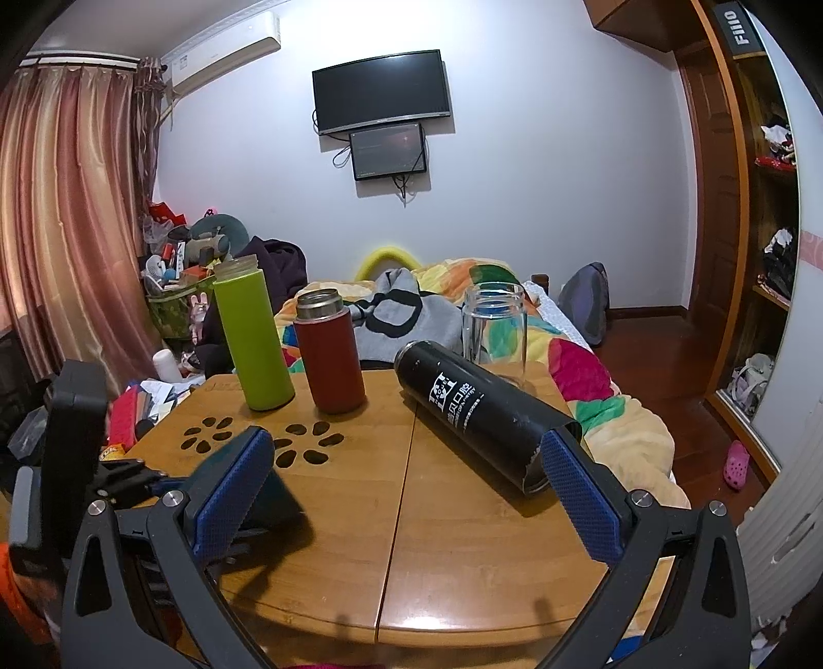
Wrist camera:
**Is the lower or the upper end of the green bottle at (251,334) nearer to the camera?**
upper

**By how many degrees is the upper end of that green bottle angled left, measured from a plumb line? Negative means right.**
-1

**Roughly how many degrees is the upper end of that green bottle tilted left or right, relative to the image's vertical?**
14 degrees left

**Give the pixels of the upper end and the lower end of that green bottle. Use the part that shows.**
(236,258) and (273,409)

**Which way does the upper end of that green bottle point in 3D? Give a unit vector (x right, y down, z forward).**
x=-0.09, y=-0.94, z=-0.34

